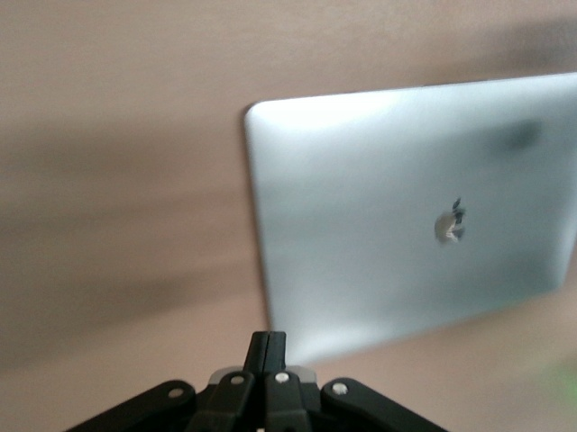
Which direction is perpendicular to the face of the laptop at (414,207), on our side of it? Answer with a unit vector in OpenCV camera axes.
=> (0.28, 0.33, -0.90)
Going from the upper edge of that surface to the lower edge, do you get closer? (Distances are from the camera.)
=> No.
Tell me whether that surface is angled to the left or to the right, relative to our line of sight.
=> To the right.
